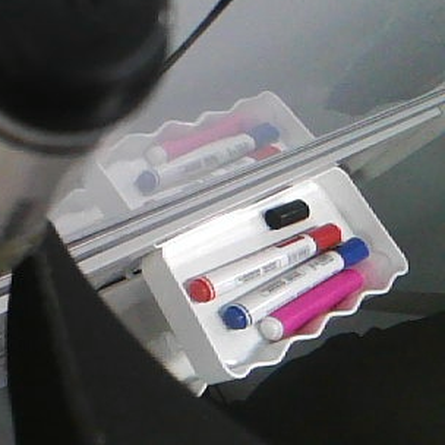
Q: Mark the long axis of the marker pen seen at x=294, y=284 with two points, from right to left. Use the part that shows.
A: x=366, y=244 and x=224, y=323
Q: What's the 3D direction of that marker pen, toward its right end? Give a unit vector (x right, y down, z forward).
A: (0.63, -0.31, 0.71)
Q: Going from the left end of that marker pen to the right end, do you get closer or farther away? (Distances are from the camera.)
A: farther away
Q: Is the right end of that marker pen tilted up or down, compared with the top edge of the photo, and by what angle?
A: 29 degrees up
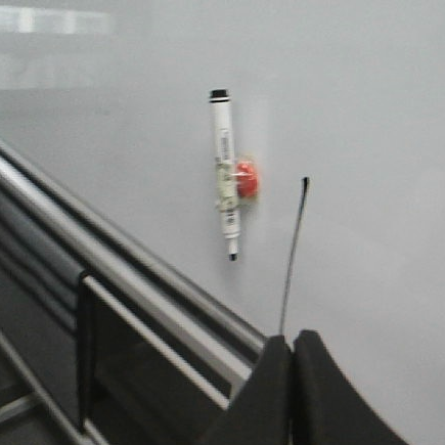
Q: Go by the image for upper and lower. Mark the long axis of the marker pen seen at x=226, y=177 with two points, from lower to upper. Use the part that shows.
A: x=232, y=260 and x=220, y=89
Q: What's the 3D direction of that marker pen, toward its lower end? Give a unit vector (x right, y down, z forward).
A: (0.07, 0.94, 0.34)
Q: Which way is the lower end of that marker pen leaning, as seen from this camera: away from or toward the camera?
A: away
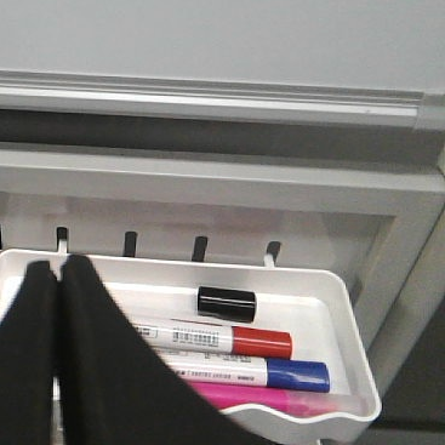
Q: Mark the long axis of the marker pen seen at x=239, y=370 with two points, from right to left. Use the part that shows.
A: x=328, y=378 and x=157, y=361
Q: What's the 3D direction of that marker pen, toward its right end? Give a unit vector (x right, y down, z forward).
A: (0.98, 0.06, 0.18)
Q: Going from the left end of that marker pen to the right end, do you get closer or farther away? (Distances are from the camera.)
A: farther away
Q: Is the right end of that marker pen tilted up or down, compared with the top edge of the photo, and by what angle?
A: 6 degrees down
